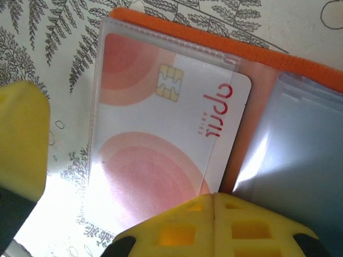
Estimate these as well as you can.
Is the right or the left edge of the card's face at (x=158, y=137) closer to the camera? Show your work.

Normal (right, down, forward): (-0.54, 0.31, -0.78)
Result: Right

